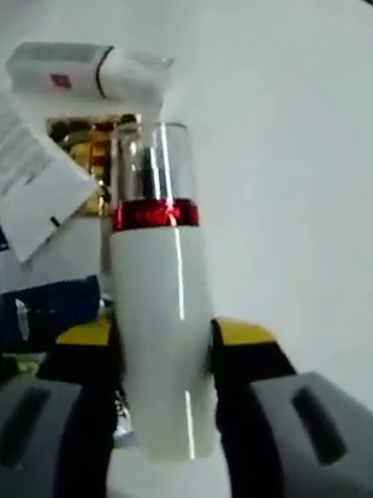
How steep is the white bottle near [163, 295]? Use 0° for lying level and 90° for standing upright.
4 deg
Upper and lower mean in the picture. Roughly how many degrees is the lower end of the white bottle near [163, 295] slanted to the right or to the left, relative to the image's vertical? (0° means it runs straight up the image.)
6 deg right
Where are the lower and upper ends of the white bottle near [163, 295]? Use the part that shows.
[183, 461] and [147, 124]
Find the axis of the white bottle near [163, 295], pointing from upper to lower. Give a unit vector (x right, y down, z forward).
x=0.12, y=0.99, z=-0.11
